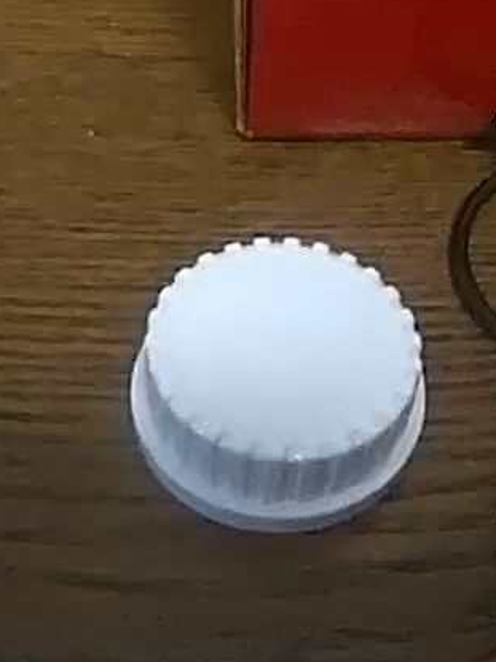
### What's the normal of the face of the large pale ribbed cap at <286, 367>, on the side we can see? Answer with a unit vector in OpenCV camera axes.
[0.05, -0.54, -0.84]

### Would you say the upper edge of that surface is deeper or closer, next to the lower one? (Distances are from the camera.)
Deeper.

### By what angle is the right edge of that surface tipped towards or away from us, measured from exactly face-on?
Away from us by 5°.

